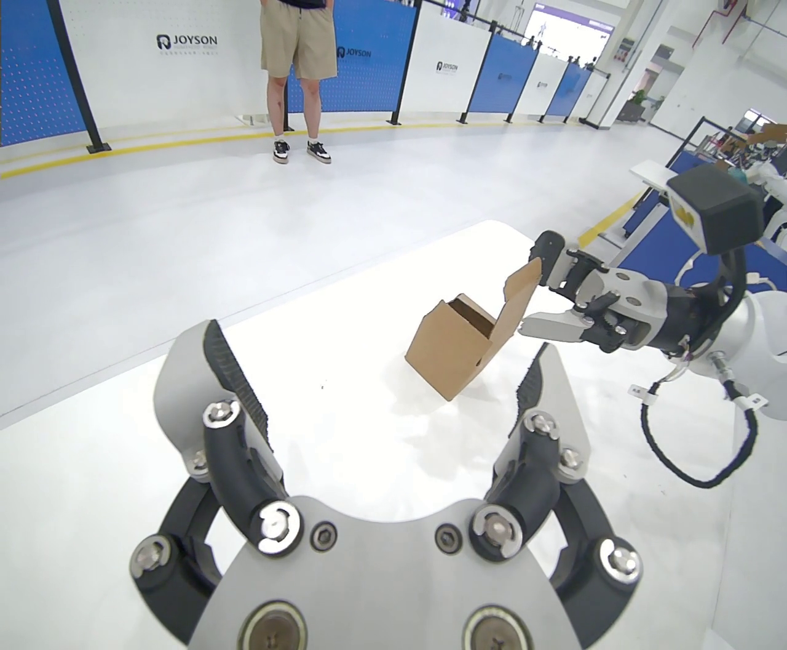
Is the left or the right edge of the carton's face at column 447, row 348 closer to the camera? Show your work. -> Normal (right, down, forward): [-0.67, 0.40, -0.62]
Result: Right
